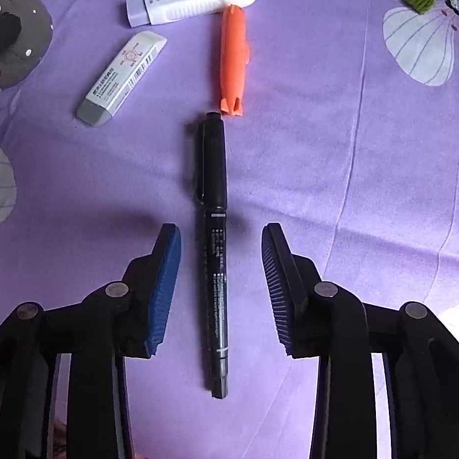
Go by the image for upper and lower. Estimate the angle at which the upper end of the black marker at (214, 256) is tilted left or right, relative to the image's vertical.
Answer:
Left by 2 degrees.
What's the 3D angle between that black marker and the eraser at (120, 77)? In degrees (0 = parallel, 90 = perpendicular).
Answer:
32 degrees.
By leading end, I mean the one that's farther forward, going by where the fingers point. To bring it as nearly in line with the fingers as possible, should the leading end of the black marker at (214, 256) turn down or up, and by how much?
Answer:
Turn it down by 61 degrees.
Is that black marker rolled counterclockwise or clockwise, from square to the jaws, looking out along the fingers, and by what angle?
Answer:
Counterclockwise by 2 degrees.
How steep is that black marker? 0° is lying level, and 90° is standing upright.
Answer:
2 degrees.
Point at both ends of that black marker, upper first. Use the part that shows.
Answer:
(211, 111) and (220, 398)
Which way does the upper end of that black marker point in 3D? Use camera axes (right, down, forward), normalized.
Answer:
x=-0.03, y=-1.00, z=-0.01
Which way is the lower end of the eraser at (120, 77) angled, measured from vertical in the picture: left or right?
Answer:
Left.
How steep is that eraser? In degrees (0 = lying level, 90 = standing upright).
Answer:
0 degrees.
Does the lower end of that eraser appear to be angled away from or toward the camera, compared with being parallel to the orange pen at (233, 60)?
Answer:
Away.
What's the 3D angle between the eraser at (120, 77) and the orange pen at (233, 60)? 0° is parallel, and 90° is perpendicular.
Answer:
27 degrees.
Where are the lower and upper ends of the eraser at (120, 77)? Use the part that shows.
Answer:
(86, 125) and (157, 31)
